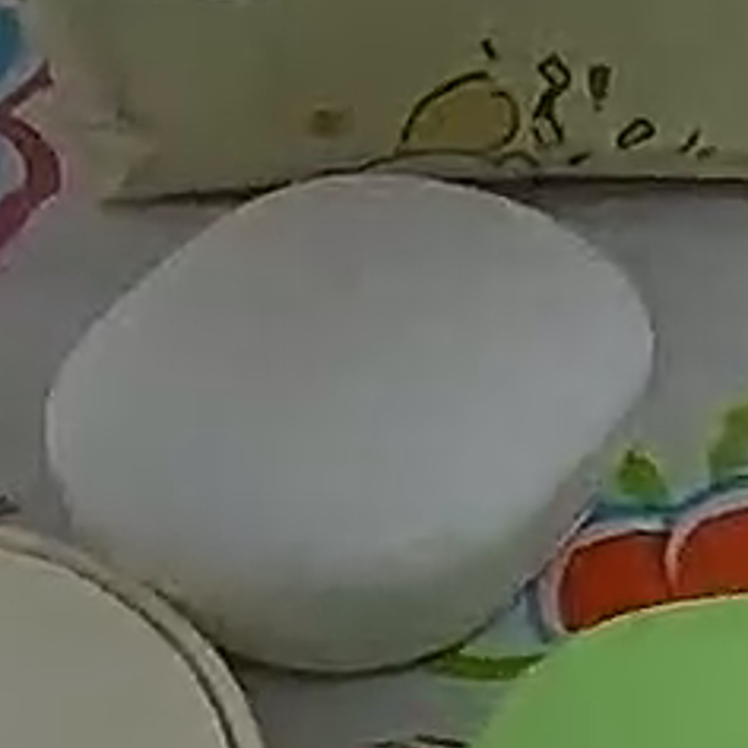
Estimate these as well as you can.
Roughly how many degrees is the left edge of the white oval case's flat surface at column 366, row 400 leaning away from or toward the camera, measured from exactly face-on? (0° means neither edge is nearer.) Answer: away from the camera by 2°
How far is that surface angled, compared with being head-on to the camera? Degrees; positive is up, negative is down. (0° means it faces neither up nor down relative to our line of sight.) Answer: 44
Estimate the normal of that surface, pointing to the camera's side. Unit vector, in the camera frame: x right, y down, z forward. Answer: (-0.03, -0.71, -0.71)
